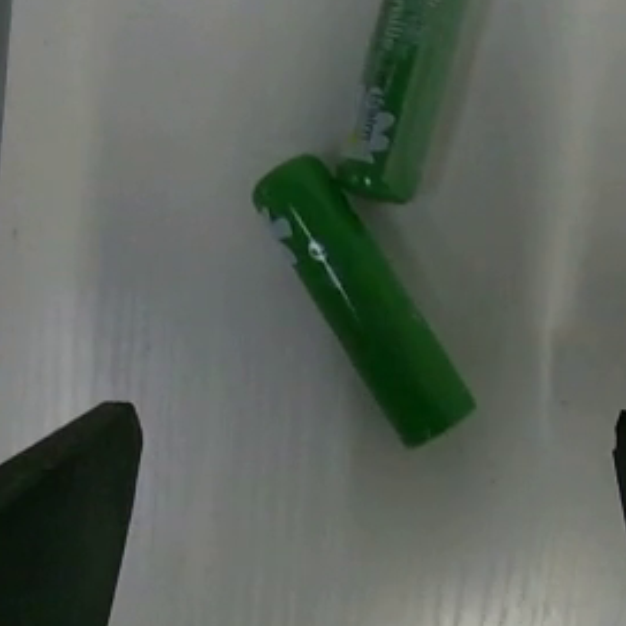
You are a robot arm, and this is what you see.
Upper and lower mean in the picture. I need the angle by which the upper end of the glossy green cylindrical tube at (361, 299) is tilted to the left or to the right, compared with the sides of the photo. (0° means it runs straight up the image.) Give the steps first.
Ends: upper (277, 167); lower (445, 431)
Result: left by 32°
